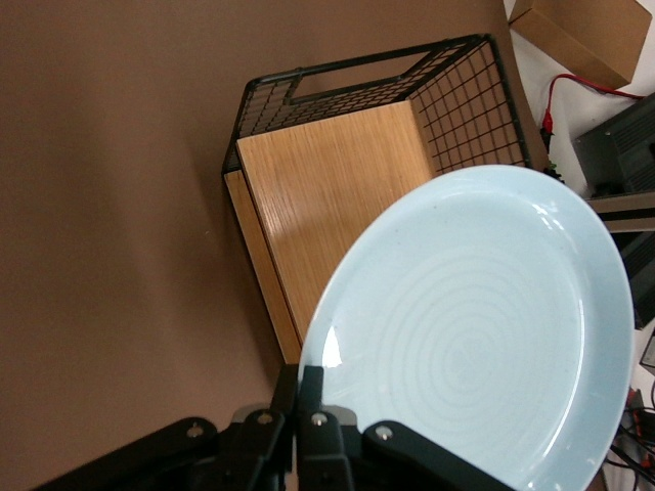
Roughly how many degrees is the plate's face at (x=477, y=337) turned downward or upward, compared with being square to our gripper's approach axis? 2 degrees downward.
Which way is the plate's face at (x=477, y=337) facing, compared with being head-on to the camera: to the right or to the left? To the right.
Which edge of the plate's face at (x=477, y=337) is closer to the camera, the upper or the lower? The upper edge.
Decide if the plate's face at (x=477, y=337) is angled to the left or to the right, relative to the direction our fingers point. To the right.
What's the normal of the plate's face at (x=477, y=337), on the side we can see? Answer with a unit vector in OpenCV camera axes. (0.27, 0.14, -0.95)
